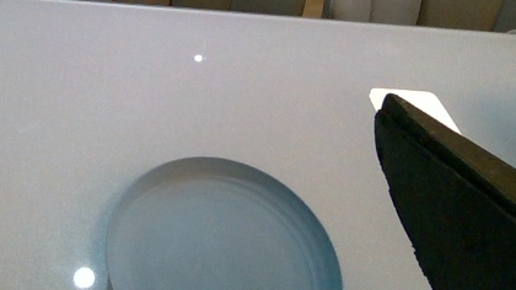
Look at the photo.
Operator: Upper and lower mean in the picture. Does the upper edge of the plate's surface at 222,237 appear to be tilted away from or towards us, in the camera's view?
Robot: away
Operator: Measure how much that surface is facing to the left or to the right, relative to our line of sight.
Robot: 9° right
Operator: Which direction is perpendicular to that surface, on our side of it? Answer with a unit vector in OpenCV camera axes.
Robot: (0.16, -0.67, -0.72)
